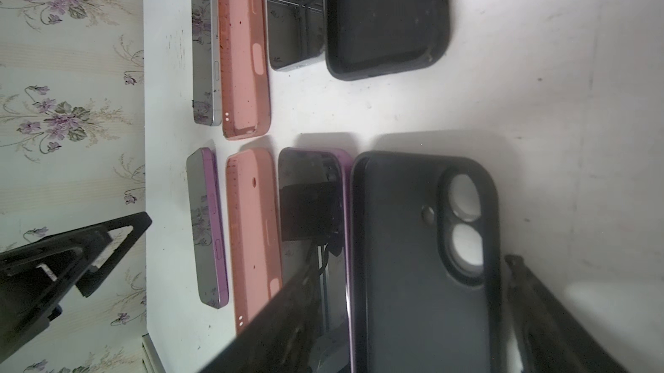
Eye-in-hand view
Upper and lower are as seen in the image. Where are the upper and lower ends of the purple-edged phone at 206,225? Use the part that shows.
198,148 and 215,309
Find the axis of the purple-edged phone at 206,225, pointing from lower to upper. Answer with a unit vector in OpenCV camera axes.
(-0.20, -0.98, -0.01)
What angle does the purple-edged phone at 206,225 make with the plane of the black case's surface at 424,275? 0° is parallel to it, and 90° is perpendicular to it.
2 degrees
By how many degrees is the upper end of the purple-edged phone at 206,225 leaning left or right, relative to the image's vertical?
6 degrees left
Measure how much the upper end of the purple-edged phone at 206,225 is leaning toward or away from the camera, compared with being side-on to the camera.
2 degrees toward the camera
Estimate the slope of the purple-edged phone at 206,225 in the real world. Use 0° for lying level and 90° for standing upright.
1 degree
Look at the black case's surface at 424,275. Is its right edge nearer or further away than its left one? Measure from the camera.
nearer
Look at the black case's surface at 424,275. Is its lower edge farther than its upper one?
yes
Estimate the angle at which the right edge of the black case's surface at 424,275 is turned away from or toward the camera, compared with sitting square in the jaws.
40 degrees toward the camera
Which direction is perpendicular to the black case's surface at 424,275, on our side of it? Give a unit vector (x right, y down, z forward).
(-0.81, 0.13, -0.57)
